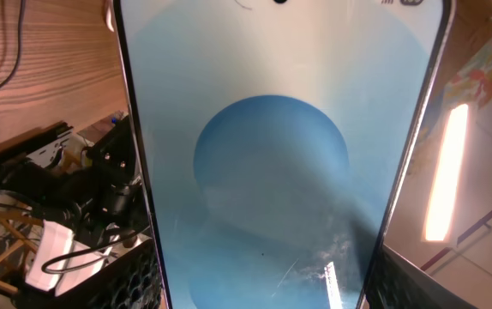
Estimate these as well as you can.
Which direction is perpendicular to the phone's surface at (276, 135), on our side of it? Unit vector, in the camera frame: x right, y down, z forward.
[-0.09, 0.42, -0.90]
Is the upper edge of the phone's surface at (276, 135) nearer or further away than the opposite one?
nearer
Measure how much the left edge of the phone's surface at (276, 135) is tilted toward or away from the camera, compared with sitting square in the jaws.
away from the camera by 1°
